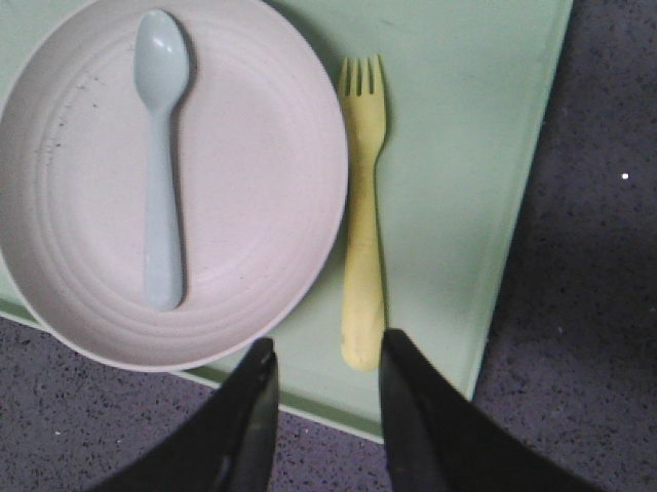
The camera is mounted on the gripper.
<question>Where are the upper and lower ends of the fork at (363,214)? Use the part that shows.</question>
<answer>(365,56) and (360,369)</answer>
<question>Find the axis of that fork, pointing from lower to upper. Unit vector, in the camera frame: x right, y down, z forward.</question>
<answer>(0.02, -1.00, 0.02)</answer>
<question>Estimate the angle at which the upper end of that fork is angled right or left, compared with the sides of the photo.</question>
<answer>Right by 1 deg</answer>
